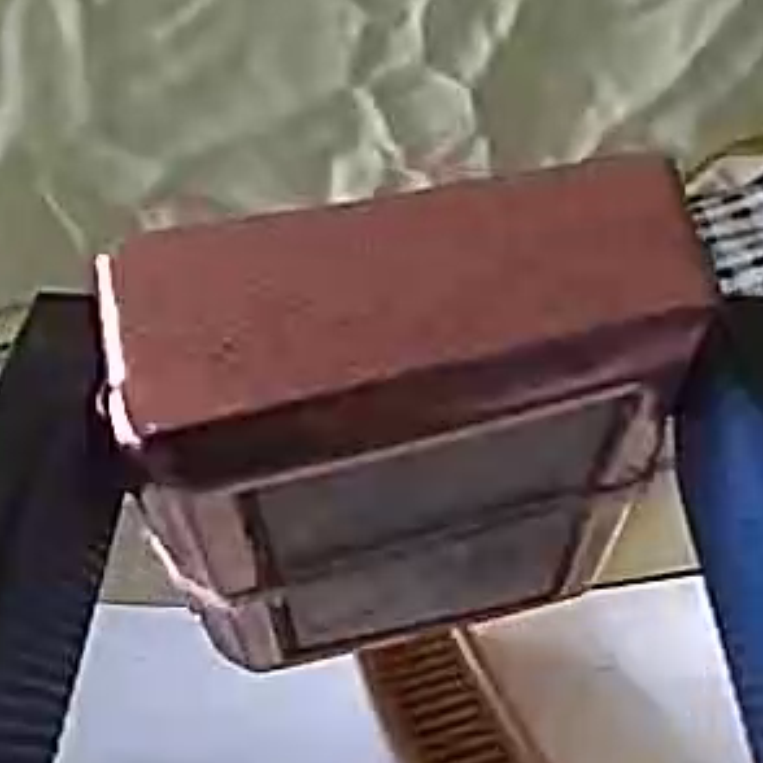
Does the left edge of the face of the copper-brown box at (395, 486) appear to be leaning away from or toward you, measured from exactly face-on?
Toward
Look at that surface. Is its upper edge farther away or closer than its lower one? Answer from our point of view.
Closer
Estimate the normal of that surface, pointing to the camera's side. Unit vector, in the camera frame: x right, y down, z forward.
[0.23, 0.79, -0.57]
